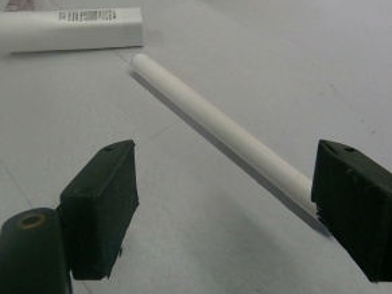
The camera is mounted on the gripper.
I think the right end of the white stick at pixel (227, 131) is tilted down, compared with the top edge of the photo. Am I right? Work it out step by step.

Ends: right (324, 208); left (133, 58)
Result: Yes

